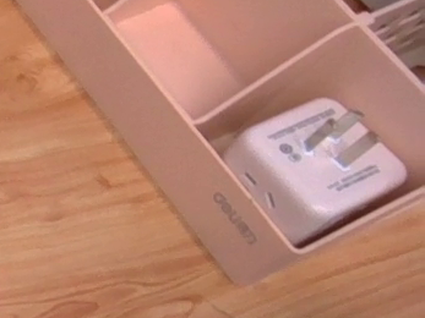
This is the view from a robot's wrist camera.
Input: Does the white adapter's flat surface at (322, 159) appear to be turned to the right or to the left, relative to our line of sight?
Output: to the right
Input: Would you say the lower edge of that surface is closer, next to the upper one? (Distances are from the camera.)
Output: yes
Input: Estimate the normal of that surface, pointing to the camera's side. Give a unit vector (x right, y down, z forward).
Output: [0.45, -0.55, -0.70]
